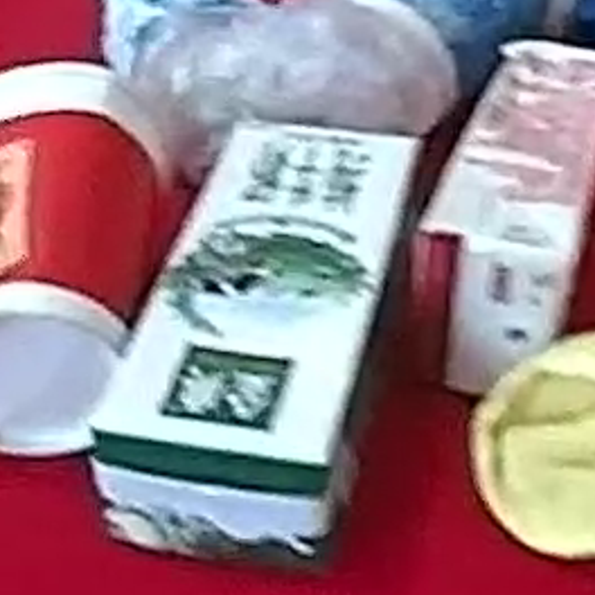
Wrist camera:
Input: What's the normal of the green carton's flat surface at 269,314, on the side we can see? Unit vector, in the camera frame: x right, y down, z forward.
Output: (-0.02, -0.76, -0.65)
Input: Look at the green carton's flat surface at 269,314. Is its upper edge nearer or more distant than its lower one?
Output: More distant.
